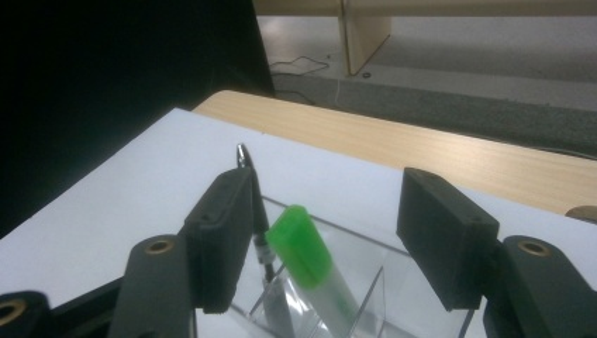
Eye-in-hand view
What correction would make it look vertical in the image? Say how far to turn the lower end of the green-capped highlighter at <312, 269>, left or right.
turn it left by 31°

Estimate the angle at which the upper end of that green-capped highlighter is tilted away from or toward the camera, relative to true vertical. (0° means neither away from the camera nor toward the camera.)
away from the camera by 16°

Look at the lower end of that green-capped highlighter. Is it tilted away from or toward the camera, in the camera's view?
away from the camera

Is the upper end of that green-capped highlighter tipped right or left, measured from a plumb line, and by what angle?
left by 9°

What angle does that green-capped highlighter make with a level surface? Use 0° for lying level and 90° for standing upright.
72°

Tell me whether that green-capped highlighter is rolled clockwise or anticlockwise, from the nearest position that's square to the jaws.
anticlockwise

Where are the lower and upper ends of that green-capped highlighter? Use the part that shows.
<350, 333> and <279, 212>

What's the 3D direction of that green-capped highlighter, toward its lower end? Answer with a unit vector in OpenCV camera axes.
[0.40, 0.79, 0.46]

